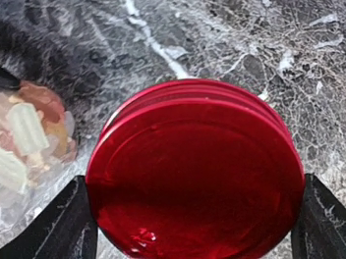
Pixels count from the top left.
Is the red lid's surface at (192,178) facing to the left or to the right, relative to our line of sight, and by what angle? Left by 2 degrees.
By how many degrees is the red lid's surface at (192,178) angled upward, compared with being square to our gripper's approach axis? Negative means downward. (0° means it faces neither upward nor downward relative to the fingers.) 20
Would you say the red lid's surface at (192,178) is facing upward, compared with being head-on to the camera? No.
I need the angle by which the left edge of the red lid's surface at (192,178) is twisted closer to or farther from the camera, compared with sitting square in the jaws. Farther by 1 degree.
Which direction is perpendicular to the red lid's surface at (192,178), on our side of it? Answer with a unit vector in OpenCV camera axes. (-0.08, 0.39, -0.92)
